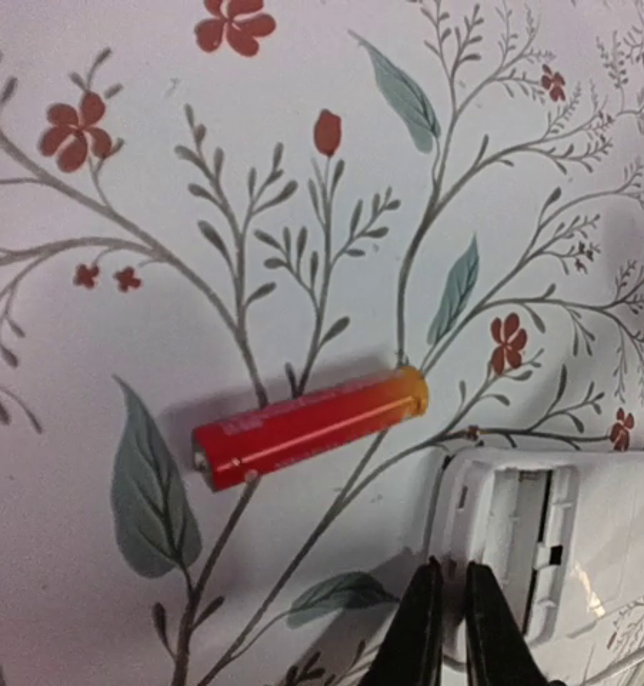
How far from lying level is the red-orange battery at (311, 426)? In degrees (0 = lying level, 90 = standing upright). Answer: 1°
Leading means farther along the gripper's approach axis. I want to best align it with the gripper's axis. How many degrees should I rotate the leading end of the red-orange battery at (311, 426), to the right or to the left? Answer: turn it 45° left
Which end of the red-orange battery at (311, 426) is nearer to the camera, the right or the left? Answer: left
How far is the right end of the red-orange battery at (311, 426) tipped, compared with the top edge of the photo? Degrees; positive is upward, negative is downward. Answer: 18
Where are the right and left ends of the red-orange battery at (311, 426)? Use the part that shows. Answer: (426, 386) and (194, 464)
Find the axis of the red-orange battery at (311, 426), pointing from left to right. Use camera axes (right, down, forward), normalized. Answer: [0.86, -0.20, 0.48]
